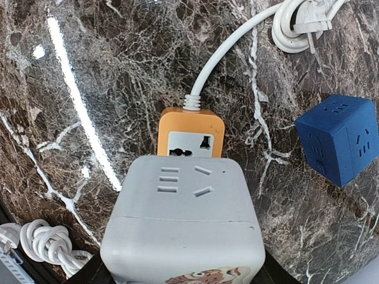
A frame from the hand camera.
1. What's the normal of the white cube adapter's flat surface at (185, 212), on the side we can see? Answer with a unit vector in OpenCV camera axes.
(0.04, -0.87, -0.49)
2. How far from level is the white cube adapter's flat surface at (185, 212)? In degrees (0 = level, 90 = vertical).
77°
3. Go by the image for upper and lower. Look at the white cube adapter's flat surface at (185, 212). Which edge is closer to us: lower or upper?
Lower
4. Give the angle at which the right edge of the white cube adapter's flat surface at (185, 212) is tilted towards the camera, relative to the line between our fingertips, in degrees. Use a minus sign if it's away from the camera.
-2
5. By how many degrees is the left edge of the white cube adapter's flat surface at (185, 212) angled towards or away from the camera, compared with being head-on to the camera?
3° towards
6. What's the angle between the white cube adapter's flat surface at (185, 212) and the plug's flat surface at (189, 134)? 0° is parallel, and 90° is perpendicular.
76°
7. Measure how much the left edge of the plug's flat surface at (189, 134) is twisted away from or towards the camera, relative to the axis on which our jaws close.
3° towards
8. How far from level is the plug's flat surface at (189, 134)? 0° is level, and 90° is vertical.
1°
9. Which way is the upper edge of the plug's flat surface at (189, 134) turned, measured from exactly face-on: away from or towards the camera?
Towards
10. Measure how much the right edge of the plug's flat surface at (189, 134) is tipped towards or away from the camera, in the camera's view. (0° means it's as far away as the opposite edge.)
4° away
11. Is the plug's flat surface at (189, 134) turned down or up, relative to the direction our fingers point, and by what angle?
11° up
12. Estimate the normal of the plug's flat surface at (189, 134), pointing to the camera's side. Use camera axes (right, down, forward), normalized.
(0.08, 0.26, -0.96)
